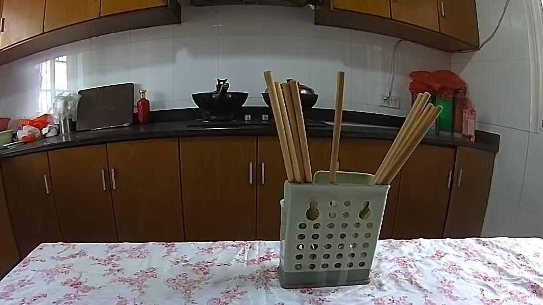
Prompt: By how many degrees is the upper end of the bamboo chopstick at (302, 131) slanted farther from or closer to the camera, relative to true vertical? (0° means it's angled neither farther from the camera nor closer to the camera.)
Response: 25 degrees closer

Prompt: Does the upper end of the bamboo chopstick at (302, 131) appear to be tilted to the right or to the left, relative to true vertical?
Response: left

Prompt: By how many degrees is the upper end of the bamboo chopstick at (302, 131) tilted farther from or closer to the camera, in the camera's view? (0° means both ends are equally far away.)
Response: 28 degrees closer

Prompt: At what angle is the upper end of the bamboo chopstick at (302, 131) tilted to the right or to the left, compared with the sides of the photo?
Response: 9 degrees left

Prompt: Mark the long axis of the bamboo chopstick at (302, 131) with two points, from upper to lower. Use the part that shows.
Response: (292, 80) and (309, 182)

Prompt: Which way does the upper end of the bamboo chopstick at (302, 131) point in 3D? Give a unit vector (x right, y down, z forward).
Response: x=-0.19, y=-0.84, z=-0.51

